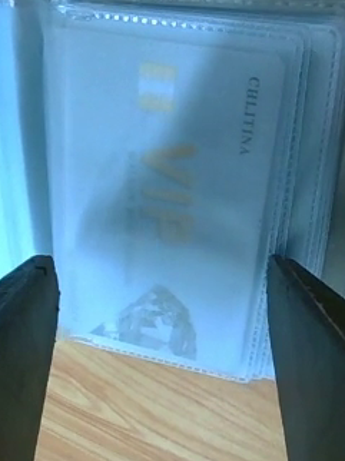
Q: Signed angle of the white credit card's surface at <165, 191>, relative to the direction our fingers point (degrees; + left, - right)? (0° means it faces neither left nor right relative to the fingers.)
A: 18
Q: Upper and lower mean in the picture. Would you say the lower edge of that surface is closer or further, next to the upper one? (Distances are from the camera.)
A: Further
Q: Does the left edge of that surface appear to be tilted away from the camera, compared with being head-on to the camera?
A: Yes
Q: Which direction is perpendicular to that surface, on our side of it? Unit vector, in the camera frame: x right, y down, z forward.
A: x=-0.28, y=0.44, z=-0.86
